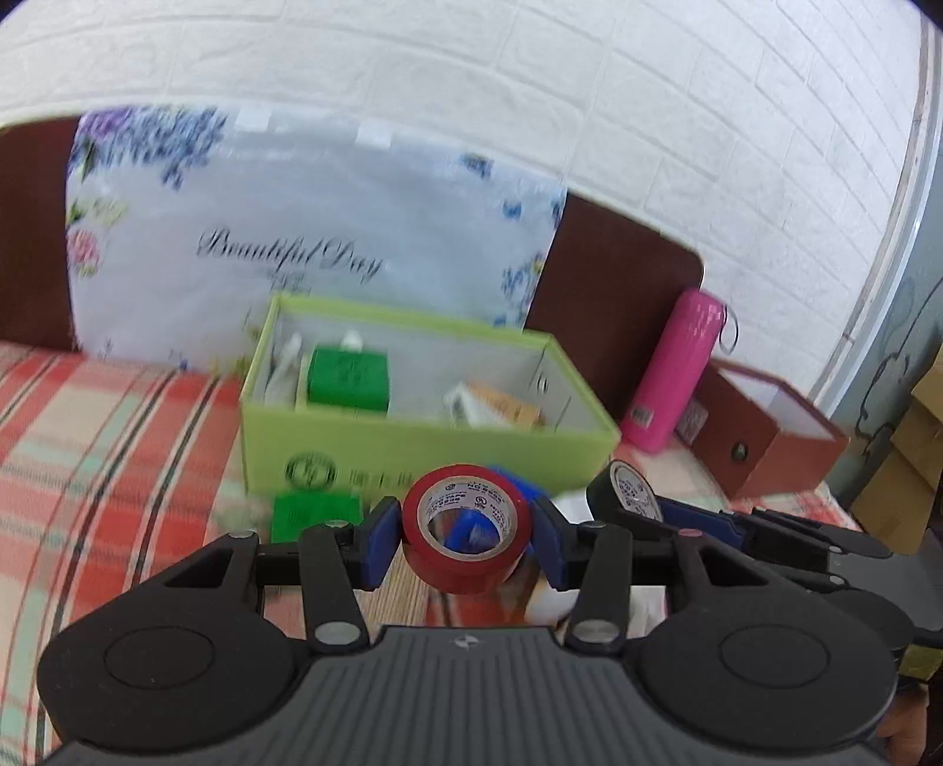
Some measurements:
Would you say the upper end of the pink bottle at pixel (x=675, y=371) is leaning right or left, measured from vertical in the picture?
Right.
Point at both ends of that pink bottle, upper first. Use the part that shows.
(x=710, y=295) and (x=635, y=445)
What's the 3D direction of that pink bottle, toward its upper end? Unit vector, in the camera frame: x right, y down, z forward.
x=0.37, y=-0.88, z=-0.29
